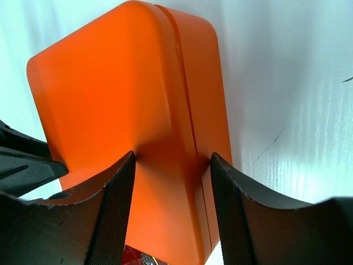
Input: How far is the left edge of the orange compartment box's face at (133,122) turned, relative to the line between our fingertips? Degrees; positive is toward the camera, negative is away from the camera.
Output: -34
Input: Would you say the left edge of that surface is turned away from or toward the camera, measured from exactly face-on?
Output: Away
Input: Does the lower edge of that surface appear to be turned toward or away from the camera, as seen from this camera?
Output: Away
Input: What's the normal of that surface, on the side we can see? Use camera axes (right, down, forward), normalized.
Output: (-0.56, 0.29, -0.77)
